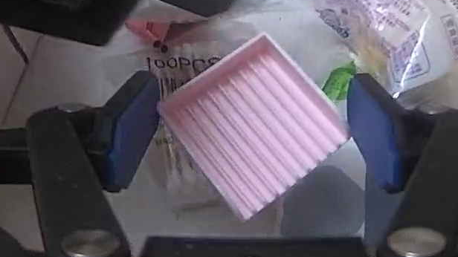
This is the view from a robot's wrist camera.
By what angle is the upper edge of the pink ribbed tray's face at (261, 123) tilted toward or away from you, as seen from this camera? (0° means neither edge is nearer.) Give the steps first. Normal (right, down, forward): (-0.14, -0.16, -0.98)
Result: away from me by 10°
